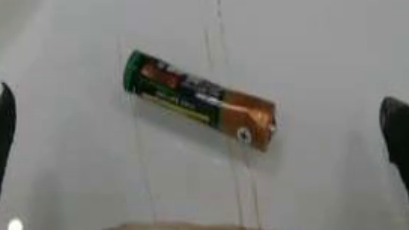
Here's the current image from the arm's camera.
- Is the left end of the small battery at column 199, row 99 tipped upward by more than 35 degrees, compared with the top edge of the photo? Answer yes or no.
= No
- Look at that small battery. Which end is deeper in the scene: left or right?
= Left
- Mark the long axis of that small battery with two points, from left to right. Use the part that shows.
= column 125, row 69 and column 275, row 131
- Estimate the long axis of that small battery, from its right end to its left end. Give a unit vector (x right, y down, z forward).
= (-0.92, -0.29, 0.27)
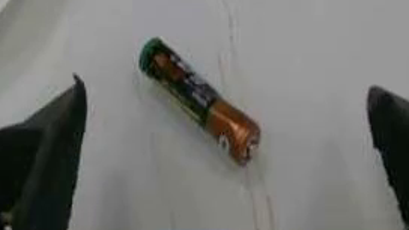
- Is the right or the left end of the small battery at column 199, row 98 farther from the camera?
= Left
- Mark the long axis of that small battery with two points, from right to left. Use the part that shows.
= column 255, row 151 and column 143, row 45
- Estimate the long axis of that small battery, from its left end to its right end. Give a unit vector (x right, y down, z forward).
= (0.70, 0.52, -0.49)
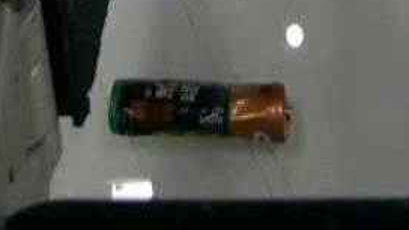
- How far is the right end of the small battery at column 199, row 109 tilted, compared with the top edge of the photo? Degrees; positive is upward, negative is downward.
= -2
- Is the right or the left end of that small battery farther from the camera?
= Left
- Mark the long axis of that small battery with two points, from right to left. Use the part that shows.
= column 289, row 112 and column 108, row 106
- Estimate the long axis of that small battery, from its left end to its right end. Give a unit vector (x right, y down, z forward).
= (0.98, 0.03, -0.20)
